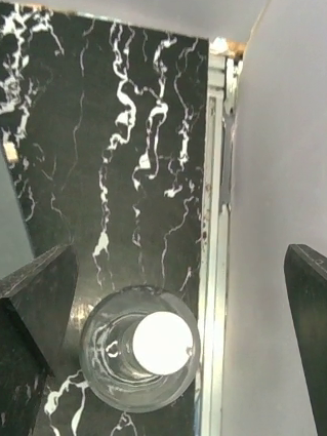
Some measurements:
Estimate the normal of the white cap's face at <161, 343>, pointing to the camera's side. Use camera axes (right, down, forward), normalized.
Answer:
x=0.12, y=-0.31, z=-0.94
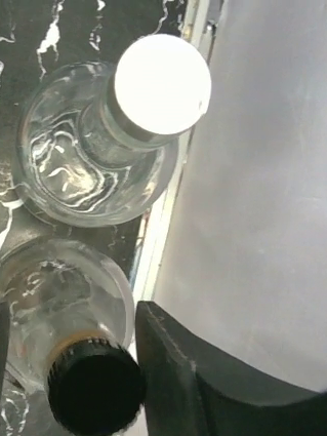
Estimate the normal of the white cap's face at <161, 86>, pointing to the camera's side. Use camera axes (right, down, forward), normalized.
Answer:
x=0.27, y=-0.04, z=-0.96
